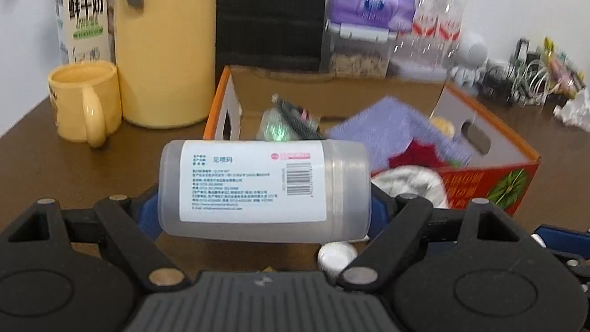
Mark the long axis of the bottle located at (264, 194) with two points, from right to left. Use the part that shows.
(370, 190) and (158, 190)
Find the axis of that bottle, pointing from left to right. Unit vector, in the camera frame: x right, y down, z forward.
x=1.00, y=-0.01, z=0.08
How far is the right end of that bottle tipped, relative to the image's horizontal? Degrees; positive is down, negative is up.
0
